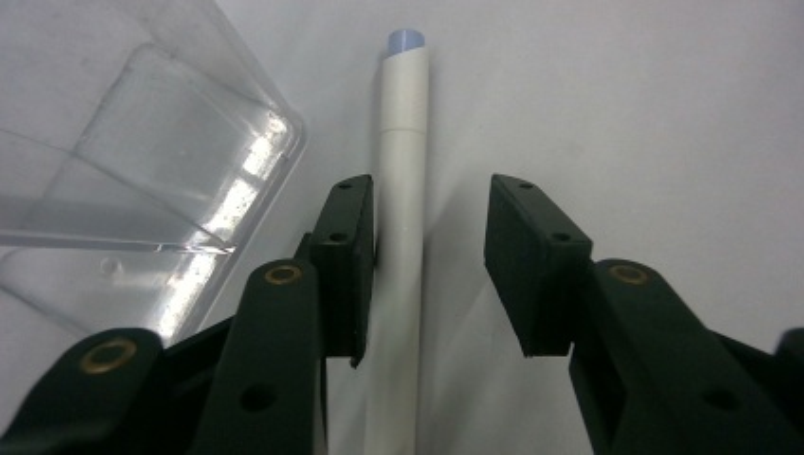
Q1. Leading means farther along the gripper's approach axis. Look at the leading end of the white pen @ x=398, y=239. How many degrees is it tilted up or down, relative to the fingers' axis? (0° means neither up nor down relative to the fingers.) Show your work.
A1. Ends: upper x=407, y=30; lower x=390, y=454
Axis, lower to upper (right, down, forward): x=0.04, y=-1.00, z=0.07
Fingers: x=0.00, y=-0.30, z=0.95
Result: Up by 69 deg.

